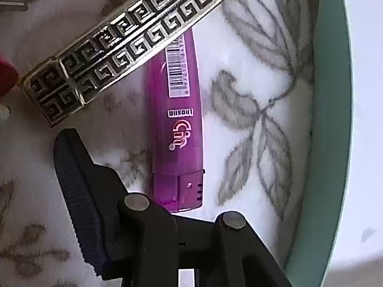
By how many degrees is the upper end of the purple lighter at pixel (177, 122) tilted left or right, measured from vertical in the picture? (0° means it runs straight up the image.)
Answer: left by 1 deg
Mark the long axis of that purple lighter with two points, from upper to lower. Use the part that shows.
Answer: (170, 32) and (174, 212)
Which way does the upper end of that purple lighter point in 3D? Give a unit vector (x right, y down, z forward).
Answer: [-0.04, -1.00, -0.02]
